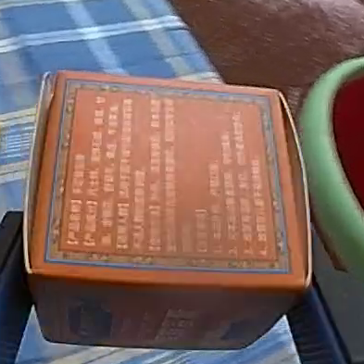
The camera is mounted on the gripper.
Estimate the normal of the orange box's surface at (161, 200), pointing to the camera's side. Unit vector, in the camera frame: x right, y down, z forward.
(0.15, -0.45, -0.88)
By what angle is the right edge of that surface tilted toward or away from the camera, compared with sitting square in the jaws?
6° away from the camera.
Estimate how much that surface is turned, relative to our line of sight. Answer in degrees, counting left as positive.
-7
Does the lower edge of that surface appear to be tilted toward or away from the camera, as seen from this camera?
Toward the camera.
